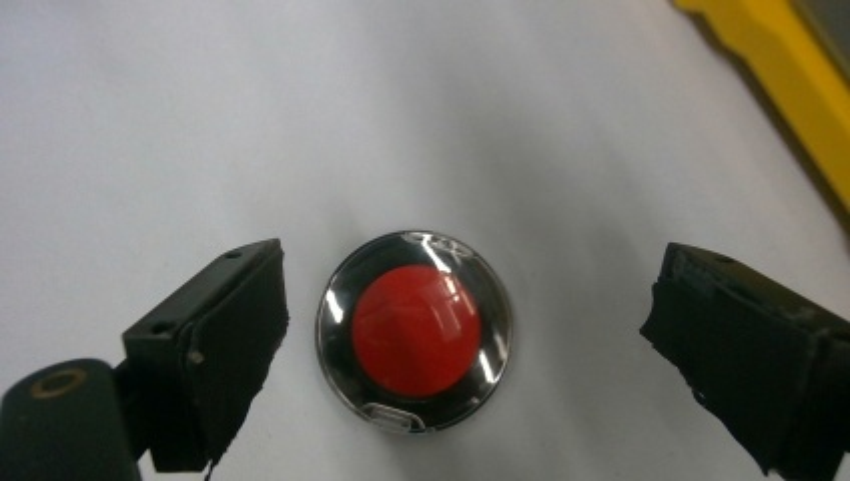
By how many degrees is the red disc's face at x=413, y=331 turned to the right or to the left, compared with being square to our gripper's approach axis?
4 deg to the right

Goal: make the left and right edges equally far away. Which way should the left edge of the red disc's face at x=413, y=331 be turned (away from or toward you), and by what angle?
turn it 2 deg away from me

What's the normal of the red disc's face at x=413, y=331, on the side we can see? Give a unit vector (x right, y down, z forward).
x=0.06, y=-0.18, z=-0.98

